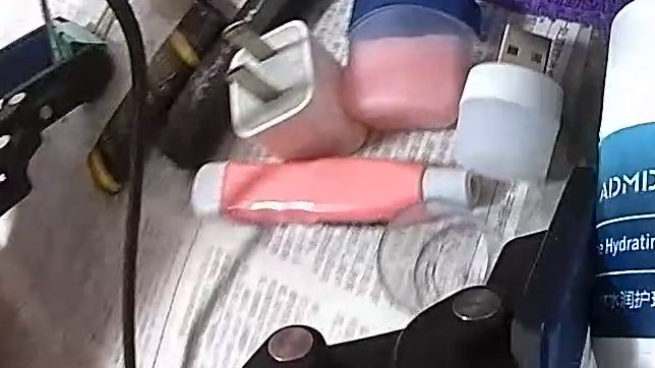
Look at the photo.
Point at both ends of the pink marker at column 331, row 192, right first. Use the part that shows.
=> column 474, row 187 and column 190, row 191
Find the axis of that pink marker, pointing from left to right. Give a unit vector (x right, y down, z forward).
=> x=0.84, y=-0.04, z=-0.53
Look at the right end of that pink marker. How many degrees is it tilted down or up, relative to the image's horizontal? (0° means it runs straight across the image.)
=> 1 degree up
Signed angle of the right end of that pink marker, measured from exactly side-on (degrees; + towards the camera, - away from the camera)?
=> 34
